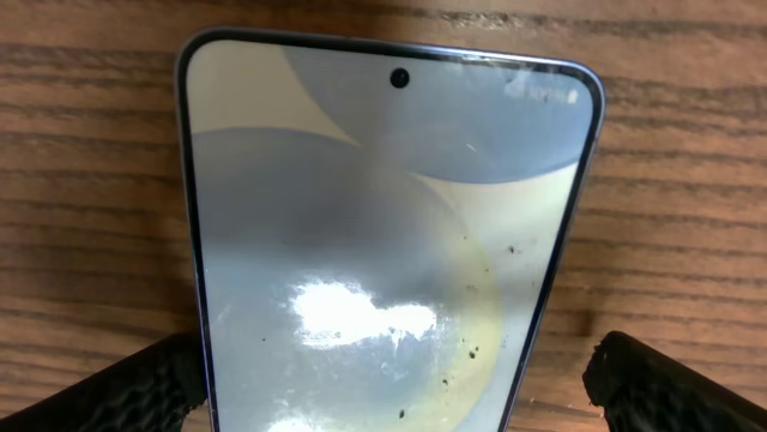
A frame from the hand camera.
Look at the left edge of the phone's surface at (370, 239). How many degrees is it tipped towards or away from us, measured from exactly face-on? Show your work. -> Normal (right, down, forward): (0.07, 0.38, -0.92)
Result: towards by 2 degrees
